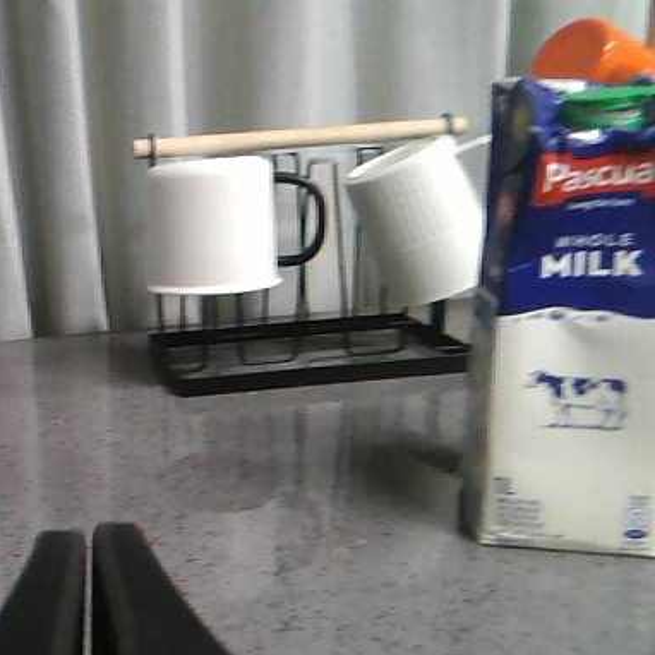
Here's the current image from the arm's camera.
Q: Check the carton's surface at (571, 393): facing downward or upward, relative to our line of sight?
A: Down.
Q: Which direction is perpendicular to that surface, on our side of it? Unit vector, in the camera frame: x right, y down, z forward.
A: [-0.01, 0.22, -0.97]
